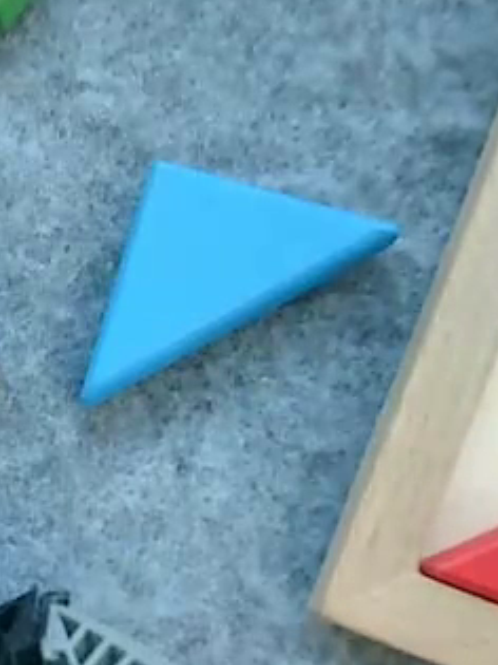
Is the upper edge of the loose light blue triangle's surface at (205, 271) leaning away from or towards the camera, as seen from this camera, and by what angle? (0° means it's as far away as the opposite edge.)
Away from the camera by 16 degrees.
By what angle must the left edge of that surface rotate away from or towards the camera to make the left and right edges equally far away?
Turn it away from the camera by 4 degrees.
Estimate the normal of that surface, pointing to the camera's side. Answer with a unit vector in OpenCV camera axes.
[0.10, -0.22, -0.97]
